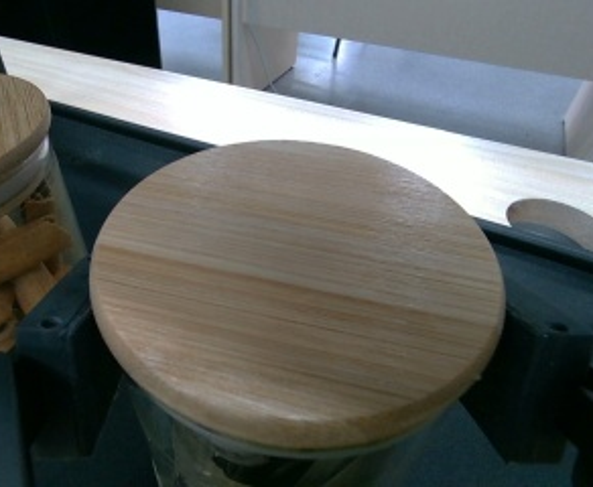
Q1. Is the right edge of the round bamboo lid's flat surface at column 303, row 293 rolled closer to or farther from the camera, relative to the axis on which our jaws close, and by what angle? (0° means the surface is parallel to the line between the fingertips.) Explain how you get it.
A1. Normal (right, down, forward): x=0.09, y=-0.72, z=-0.68
Line between the fingertips: x=0.99, y=0.01, z=0.14
Result: 0°.

